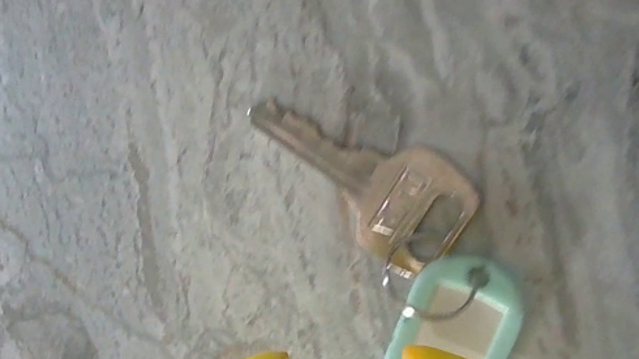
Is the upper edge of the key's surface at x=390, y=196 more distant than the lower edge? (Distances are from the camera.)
no
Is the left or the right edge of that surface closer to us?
right
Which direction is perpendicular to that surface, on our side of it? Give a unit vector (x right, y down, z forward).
[-0.43, 0.13, -0.90]
